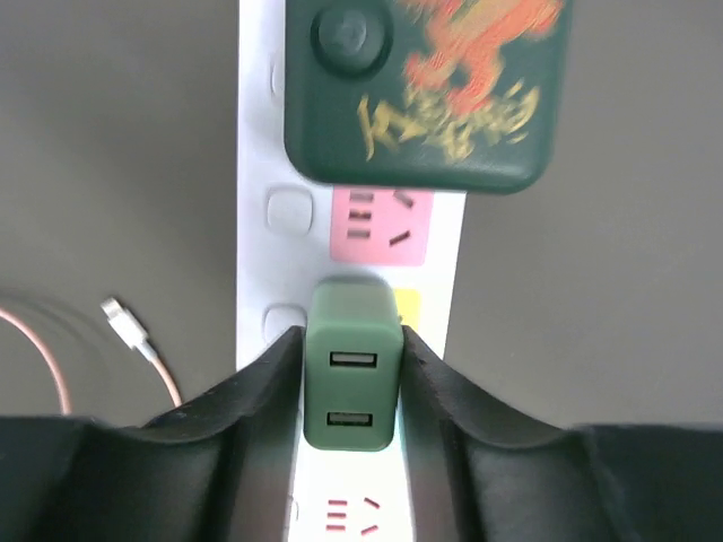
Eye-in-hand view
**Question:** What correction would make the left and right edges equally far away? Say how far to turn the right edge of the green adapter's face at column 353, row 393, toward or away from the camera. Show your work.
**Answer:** Normal (right, down, forward): [0.01, 0.25, -0.97]
Result: 0°.

